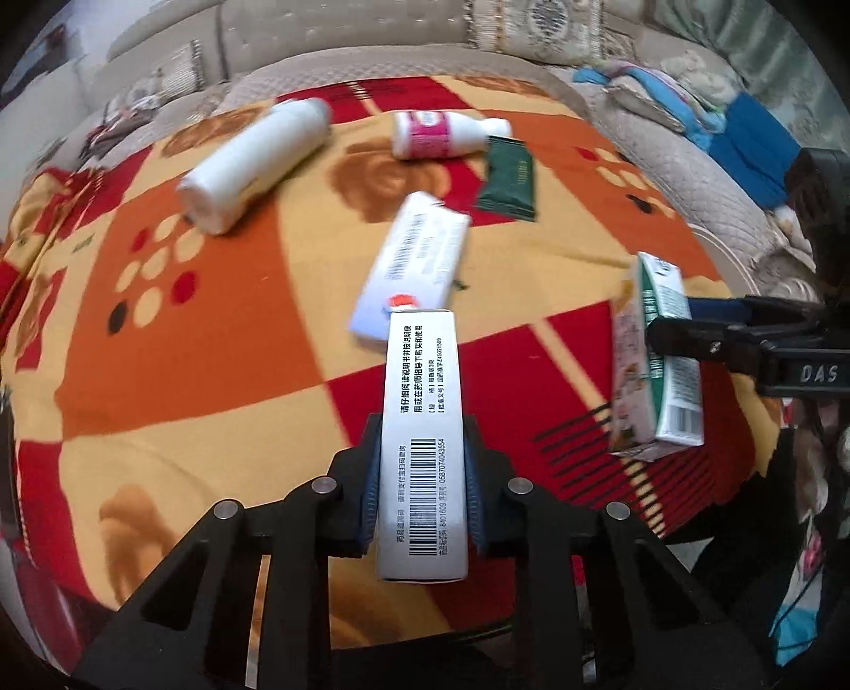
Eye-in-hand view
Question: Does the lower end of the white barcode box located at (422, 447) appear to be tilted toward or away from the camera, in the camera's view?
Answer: toward

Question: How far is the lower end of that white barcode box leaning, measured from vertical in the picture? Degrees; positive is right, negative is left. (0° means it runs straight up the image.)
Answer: 1

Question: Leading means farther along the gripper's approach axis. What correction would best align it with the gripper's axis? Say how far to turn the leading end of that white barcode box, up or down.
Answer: turn it down by 35 degrees

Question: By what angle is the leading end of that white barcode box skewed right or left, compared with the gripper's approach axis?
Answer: 0 degrees

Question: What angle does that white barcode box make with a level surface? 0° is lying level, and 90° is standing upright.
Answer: 13 degrees

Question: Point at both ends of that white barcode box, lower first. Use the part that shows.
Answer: (423, 582) and (421, 310)

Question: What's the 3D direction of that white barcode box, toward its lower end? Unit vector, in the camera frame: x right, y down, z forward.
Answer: [0.01, 0.77, -0.64]

